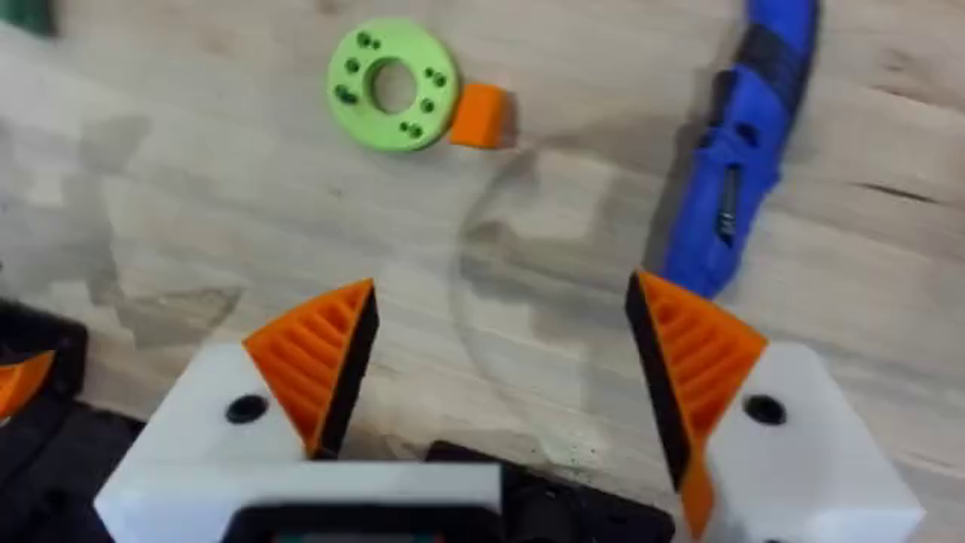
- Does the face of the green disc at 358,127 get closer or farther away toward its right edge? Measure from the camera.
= Closer.
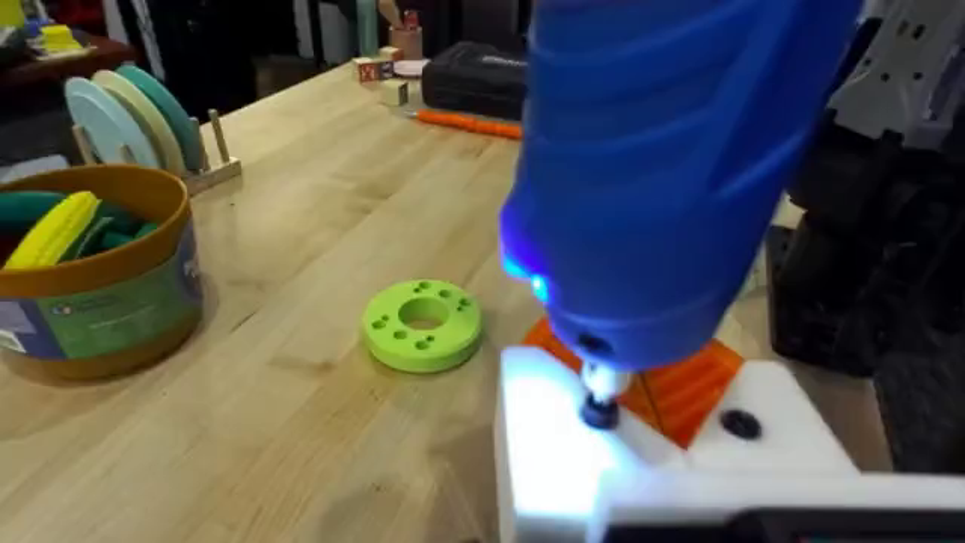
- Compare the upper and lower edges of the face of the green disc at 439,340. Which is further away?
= Upper.
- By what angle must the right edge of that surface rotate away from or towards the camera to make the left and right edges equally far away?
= 0°.
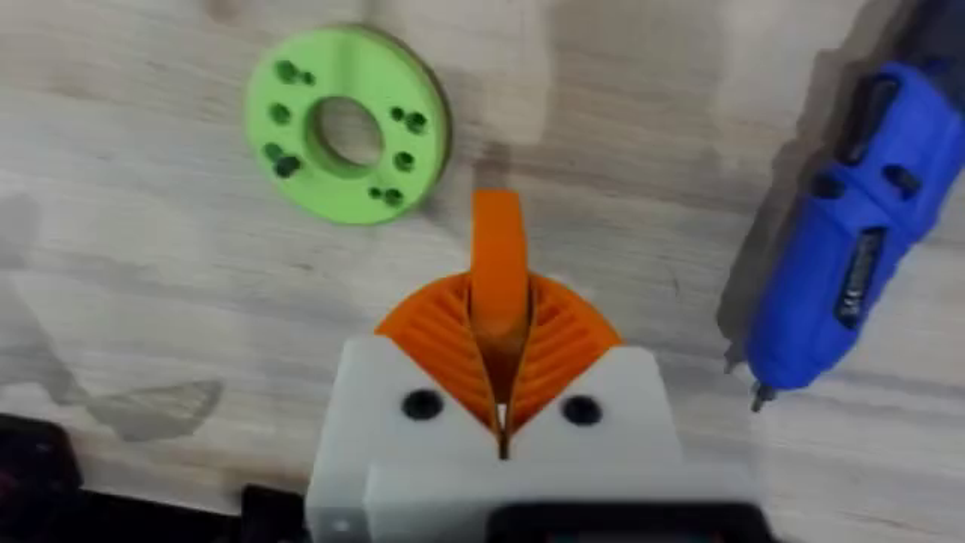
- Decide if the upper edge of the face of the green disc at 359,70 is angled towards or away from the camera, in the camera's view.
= Towards.
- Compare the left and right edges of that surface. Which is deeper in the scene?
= Left.
